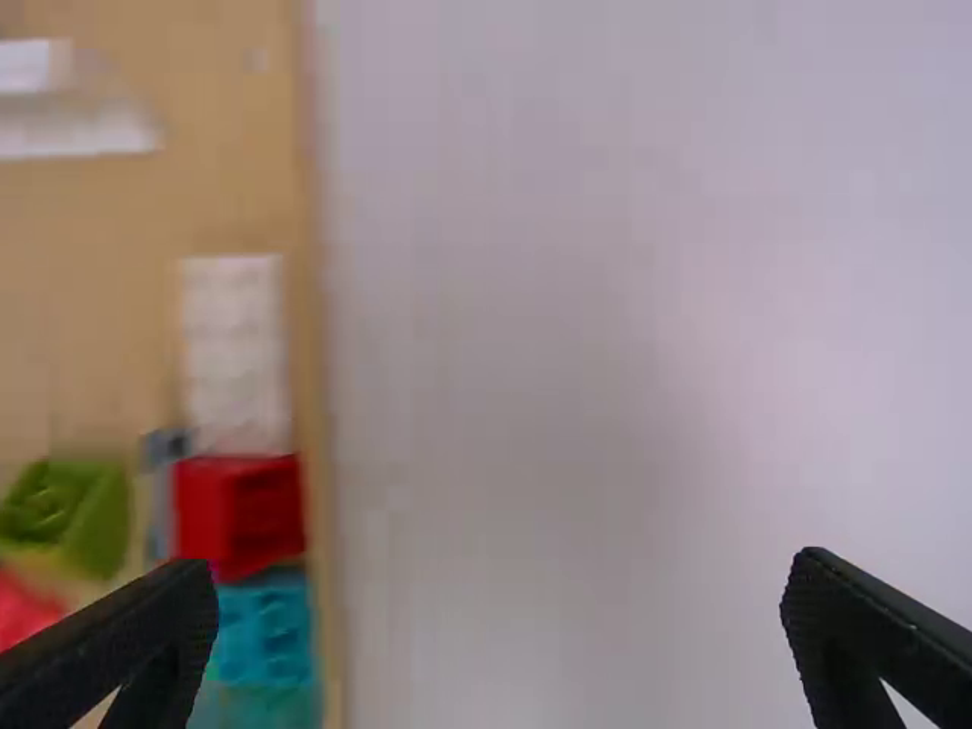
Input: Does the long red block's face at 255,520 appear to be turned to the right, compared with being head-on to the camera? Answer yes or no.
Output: Yes.
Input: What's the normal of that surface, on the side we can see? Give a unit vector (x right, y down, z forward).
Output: x=0.72, y=0.01, z=-0.69
